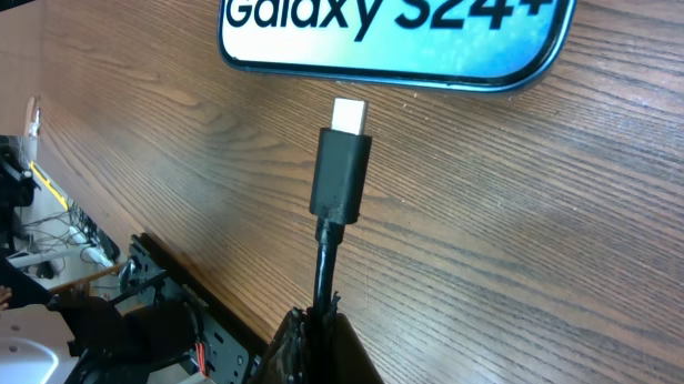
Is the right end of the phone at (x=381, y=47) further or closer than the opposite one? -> closer
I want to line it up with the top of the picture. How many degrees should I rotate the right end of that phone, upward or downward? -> turn it 2° upward
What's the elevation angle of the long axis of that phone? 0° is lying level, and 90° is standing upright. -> 3°
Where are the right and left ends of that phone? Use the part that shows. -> (x=562, y=53) and (x=218, y=43)
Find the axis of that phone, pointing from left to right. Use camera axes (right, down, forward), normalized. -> (0.86, 0.22, -0.45)
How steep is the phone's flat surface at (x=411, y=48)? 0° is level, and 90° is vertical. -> 3°
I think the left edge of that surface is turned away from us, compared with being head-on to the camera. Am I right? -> yes
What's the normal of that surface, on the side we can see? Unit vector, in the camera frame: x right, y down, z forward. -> (-0.48, 0.08, -0.87)
